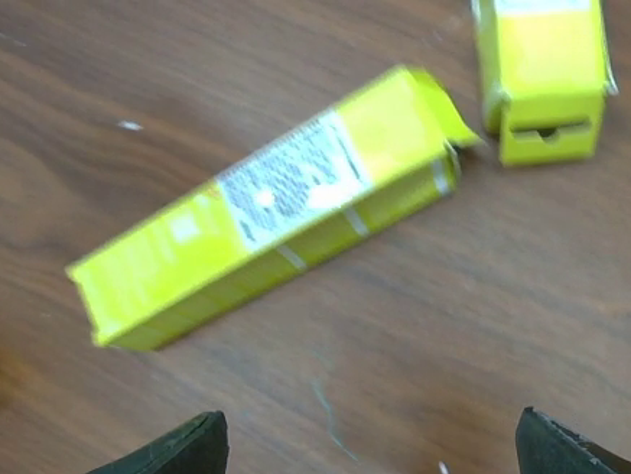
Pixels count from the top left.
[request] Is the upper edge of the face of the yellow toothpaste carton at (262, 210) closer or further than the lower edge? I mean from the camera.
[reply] Further
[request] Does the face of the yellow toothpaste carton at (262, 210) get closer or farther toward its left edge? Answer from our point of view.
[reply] Farther
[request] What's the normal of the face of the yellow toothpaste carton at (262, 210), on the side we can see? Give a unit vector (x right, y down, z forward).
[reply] [-0.28, -0.23, -0.93]
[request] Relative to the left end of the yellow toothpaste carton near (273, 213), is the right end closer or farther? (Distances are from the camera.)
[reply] Closer
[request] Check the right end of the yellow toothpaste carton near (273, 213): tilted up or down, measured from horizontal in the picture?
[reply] Up
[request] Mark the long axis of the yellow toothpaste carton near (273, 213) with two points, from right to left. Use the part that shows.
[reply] (459, 100) and (86, 330)
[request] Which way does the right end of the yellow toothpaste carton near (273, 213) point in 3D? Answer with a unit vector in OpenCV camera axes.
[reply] [0.85, -0.51, -0.14]
